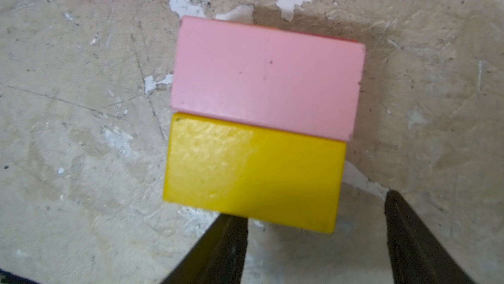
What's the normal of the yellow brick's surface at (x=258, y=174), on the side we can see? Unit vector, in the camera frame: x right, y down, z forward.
(-0.27, 0.30, -0.92)

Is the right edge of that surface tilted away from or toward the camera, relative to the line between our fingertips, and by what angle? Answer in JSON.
{"direction": "toward", "degrees": 2}

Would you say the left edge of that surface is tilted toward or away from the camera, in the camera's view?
away

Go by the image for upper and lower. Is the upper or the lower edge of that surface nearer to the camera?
the upper edge

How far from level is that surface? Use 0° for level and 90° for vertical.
1°

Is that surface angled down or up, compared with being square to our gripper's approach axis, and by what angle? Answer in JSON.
{"direction": "up", "degrees": 24}

